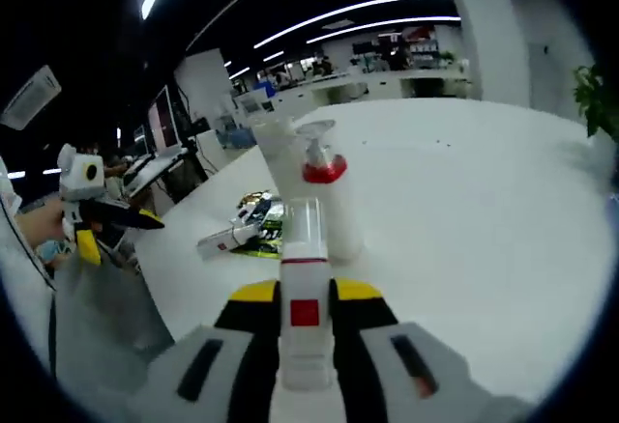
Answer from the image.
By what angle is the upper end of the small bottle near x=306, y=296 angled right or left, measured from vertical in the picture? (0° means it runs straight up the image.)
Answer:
left by 1°
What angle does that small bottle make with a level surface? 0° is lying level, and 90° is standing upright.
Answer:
31°
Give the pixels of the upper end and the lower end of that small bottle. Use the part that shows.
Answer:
x=304, y=198 and x=307, y=390
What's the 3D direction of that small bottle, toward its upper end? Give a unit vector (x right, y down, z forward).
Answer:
x=-0.02, y=-0.94, z=0.34
